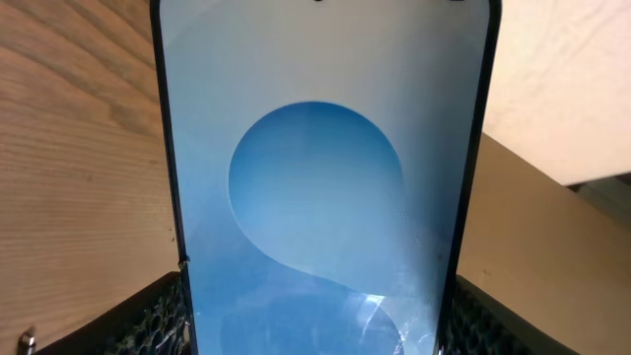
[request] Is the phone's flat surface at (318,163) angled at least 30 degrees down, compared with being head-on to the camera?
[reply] No
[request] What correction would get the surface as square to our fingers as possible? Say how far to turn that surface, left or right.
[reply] Turn it right by 5 degrees
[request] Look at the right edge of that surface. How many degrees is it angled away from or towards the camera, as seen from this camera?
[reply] Towards by 5 degrees
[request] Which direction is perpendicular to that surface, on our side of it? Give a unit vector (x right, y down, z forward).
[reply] [-0.09, 0.29, -0.95]
